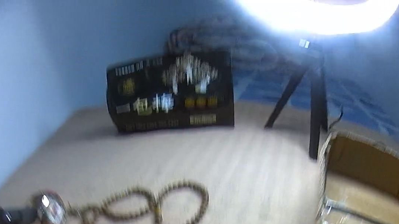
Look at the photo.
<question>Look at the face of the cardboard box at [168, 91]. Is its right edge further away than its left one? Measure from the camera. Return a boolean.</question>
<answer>false</answer>
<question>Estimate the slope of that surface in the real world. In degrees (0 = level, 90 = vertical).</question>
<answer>68°</answer>
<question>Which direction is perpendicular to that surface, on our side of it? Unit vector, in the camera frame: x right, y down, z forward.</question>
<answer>[-0.12, -0.02, -0.99]</answer>
